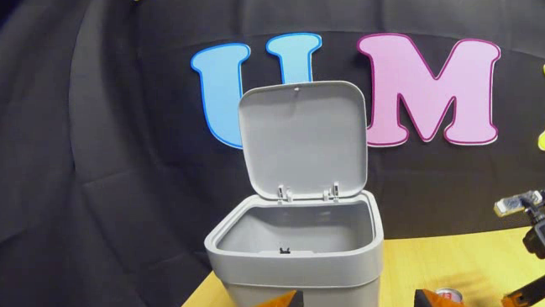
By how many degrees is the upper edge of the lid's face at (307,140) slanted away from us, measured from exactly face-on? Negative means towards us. -11
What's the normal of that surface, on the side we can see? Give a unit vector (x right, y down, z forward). [-0.18, 0.24, -0.95]
